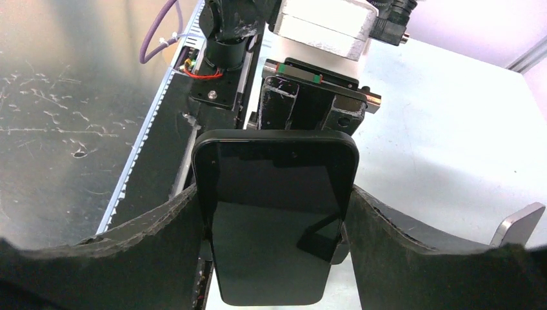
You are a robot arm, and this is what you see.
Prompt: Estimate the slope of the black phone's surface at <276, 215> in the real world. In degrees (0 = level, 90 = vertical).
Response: 61 degrees

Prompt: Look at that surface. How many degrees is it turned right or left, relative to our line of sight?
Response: 4 degrees right

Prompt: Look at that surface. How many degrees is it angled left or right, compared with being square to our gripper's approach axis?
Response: 3 degrees right

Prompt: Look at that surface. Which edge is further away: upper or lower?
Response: lower

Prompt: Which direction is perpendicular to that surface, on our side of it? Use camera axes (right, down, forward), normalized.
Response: (0.04, 0.50, -0.86)

